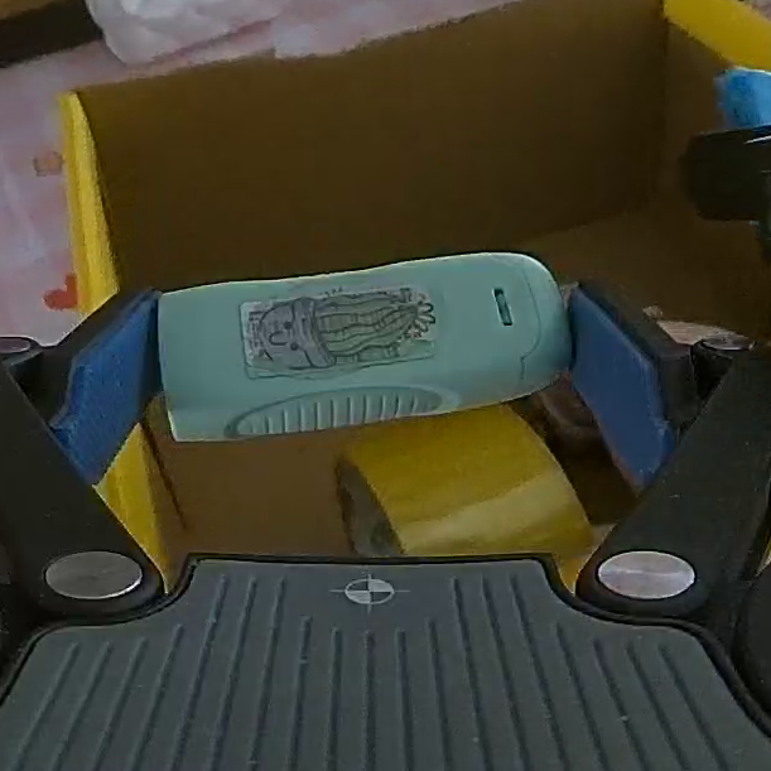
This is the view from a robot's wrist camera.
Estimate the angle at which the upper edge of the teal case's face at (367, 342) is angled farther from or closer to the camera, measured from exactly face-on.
farther by 22 degrees
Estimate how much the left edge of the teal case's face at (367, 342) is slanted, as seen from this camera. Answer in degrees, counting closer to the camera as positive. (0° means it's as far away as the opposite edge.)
1
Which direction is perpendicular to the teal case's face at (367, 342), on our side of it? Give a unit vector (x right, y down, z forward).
(0.03, -0.34, -0.94)
